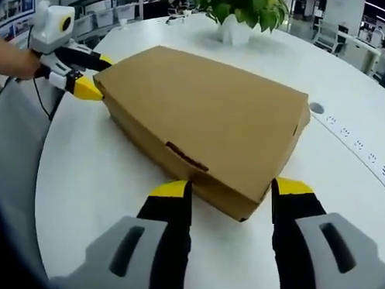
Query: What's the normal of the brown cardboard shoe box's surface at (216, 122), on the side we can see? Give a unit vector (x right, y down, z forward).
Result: (-0.12, -0.60, -0.79)
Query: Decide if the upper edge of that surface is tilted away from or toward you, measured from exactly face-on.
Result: away
